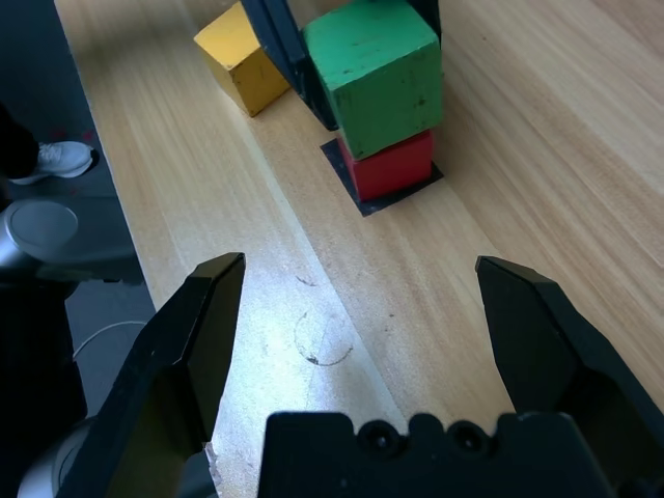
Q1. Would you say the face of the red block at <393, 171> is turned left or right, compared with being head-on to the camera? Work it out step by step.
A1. Normal (right, down, forward): [0.26, 0.86, -0.43]
Result: Right

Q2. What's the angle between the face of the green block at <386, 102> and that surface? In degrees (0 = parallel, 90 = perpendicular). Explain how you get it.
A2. Normal (right, down, forward): [0.31, 0.80, -0.51]
Other normal: [0.26, 0.86, -0.43]
Result: 6 degrees

